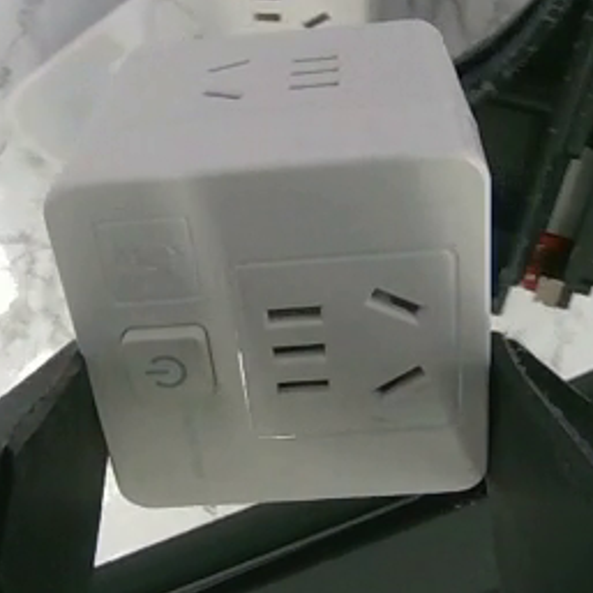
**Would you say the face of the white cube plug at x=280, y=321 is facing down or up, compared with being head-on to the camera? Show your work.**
Normal (right, down, forward): (0.01, 0.49, -0.87)
Result: down

